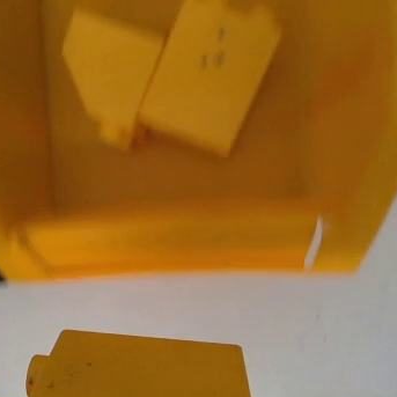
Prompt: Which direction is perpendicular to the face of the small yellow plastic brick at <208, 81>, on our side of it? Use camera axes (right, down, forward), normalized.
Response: [-0.04, -0.01, -1.00]

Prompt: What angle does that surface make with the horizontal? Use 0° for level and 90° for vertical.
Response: 2°

